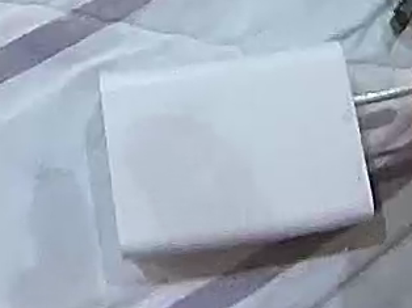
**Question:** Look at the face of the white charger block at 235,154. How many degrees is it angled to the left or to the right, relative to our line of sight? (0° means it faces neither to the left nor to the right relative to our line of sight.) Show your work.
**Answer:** Normal (right, down, forward): (0.01, -0.02, -1.00)
Result: 3 degrees right.

